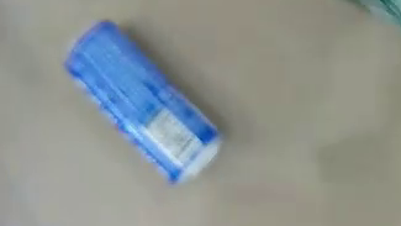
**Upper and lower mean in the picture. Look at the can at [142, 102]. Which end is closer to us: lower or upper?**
the lower end

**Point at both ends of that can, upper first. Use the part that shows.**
[85, 31] and [202, 169]

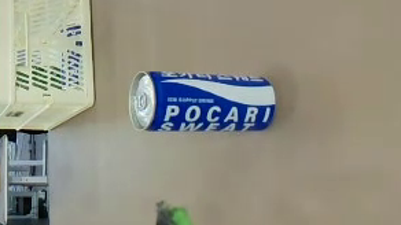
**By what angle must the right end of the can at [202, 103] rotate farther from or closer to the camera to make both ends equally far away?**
turn it closer to the camera by 29°

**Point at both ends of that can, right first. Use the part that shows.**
[275, 106] and [129, 101]

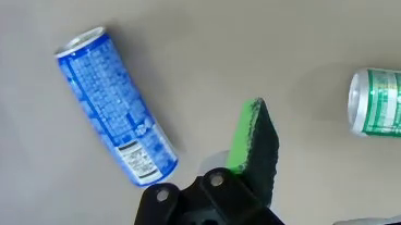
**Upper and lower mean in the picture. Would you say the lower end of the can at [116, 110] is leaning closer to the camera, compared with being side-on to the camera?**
no

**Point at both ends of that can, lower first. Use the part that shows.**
[162, 180] and [76, 36]

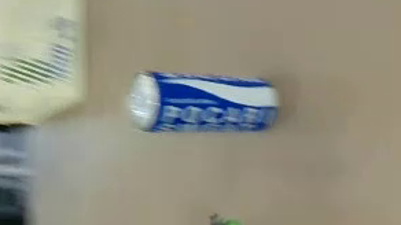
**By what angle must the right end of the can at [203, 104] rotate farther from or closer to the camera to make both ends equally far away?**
turn it closer to the camera by 32°

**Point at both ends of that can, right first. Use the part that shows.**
[278, 106] and [128, 102]

